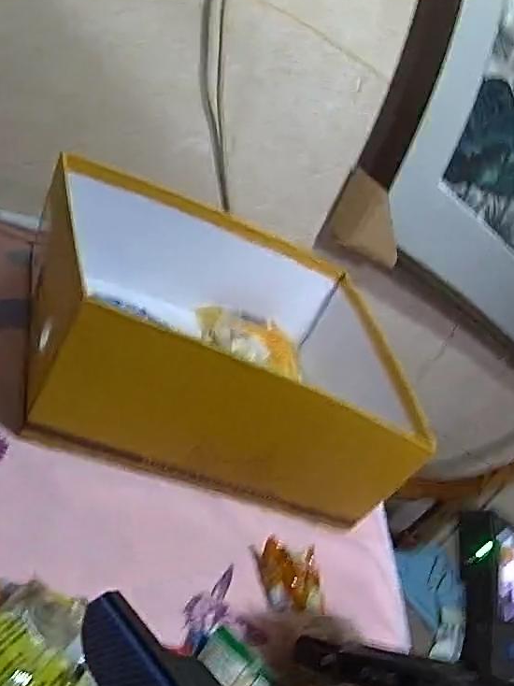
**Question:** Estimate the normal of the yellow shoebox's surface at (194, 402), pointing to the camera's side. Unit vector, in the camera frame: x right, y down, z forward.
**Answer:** x=0.23, y=0.64, z=-0.73

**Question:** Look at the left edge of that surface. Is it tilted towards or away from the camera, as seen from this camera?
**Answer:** towards the camera

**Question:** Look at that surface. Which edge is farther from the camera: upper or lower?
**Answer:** the lower edge

